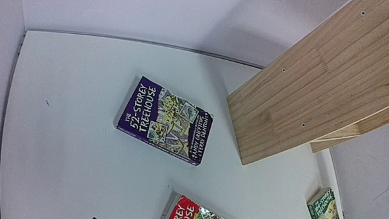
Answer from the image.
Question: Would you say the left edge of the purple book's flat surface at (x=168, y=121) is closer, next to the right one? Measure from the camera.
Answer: yep

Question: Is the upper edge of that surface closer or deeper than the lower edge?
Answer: deeper

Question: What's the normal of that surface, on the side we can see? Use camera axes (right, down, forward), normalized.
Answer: [0.47, -0.39, -0.79]

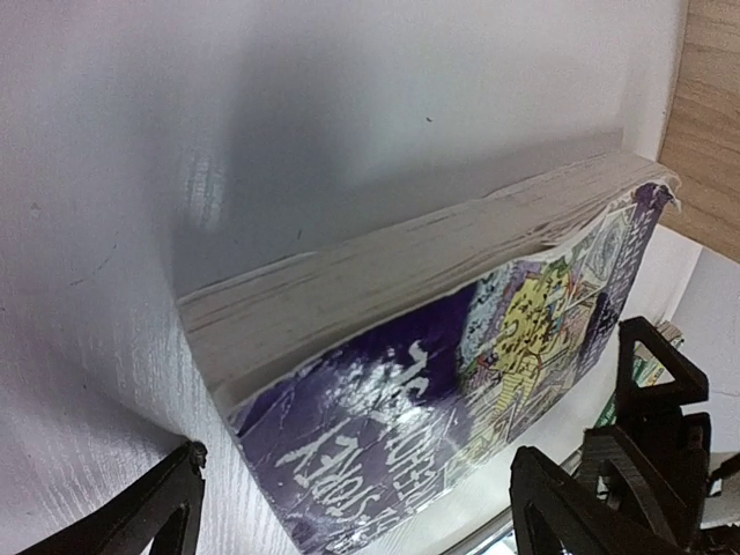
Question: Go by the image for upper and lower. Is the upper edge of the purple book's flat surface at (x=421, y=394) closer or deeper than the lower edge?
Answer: closer

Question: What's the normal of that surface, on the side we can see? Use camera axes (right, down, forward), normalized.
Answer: [0.57, 0.47, -0.68]

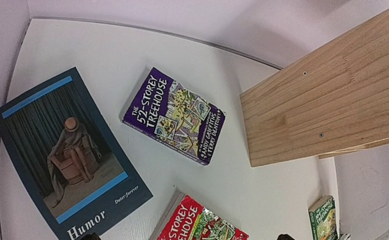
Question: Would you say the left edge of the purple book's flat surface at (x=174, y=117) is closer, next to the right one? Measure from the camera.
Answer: yep

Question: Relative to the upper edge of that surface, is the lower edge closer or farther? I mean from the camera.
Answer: closer

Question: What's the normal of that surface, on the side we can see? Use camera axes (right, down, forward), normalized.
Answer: [0.46, -0.28, -0.84]

